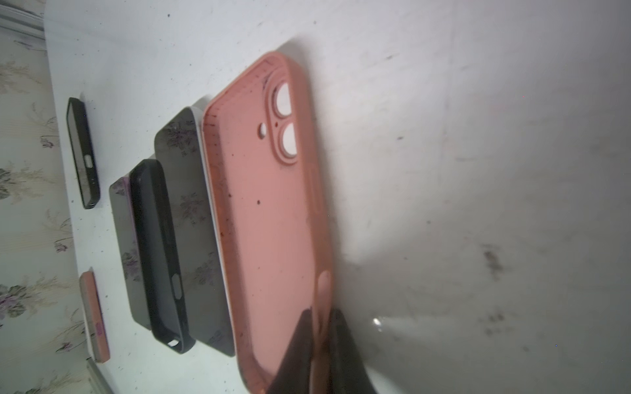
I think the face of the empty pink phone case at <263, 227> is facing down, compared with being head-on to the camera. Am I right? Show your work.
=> Normal (right, down, forward): x=-0.59, y=0.10, z=-0.80
Result: Yes
